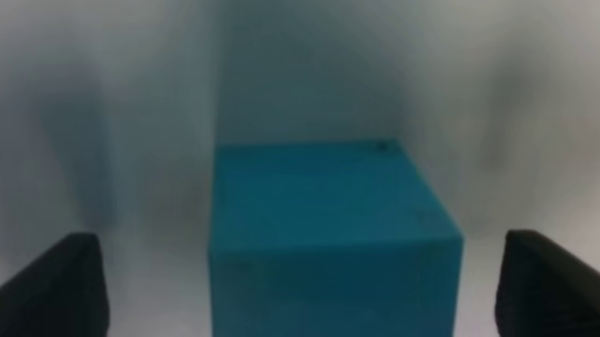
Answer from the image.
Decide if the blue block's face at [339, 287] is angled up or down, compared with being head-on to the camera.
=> Down.
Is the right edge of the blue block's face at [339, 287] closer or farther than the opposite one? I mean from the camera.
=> Farther.
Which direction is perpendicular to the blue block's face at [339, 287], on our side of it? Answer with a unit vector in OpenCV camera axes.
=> (0.15, 0.34, -0.93)
